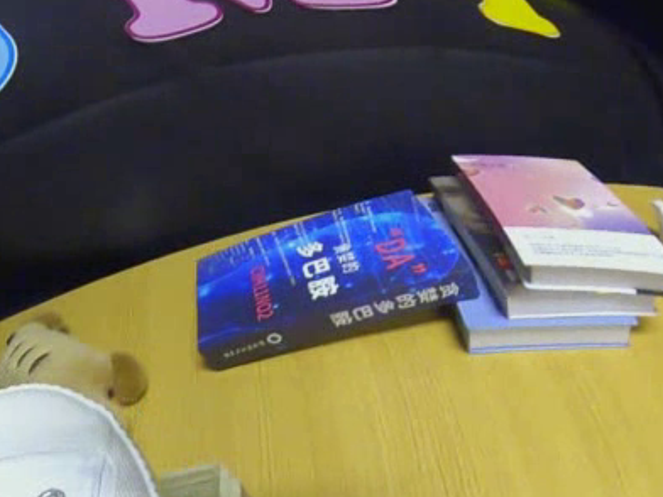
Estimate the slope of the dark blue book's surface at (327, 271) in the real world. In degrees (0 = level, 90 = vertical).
8 degrees
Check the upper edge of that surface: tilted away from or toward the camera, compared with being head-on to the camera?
Away
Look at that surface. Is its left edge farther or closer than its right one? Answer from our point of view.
Farther
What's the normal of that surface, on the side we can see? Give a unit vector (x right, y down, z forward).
x=-0.37, y=-0.75, z=-0.55
